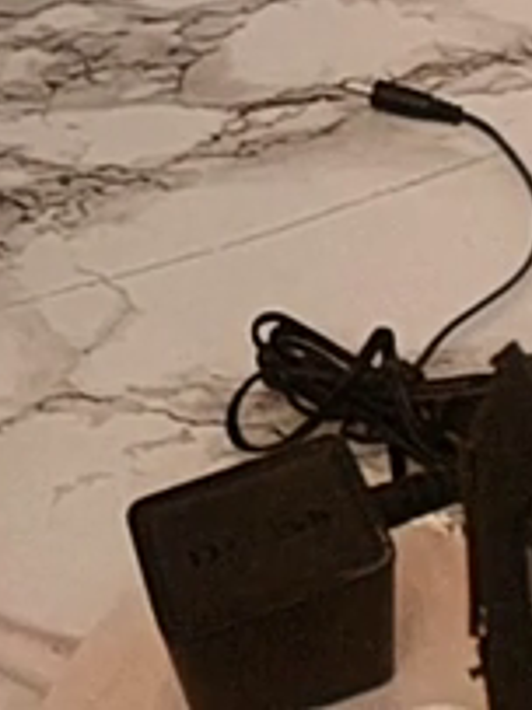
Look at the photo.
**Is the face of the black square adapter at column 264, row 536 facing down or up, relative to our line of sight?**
Up

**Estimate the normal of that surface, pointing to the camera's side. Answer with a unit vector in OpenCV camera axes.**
x=-0.15, y=-0.58, z=-0.80

